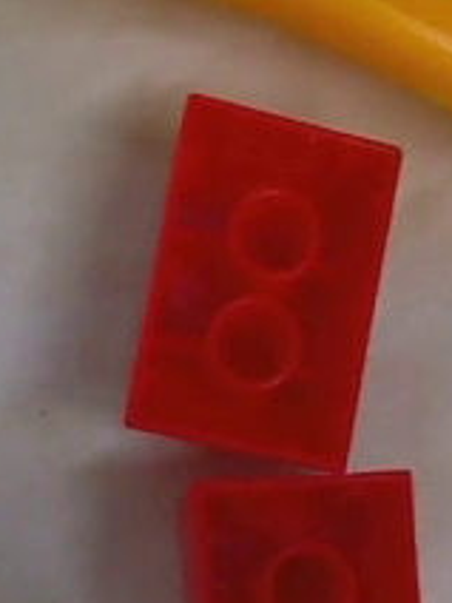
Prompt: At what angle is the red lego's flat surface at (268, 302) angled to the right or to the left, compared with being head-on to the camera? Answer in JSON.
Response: {"direction": "right", "degrees": 10}

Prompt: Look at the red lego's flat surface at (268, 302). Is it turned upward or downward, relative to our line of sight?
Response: up

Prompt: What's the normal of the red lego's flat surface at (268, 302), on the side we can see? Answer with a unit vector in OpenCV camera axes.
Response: x=0.13, y=-0.32, z=-0.94

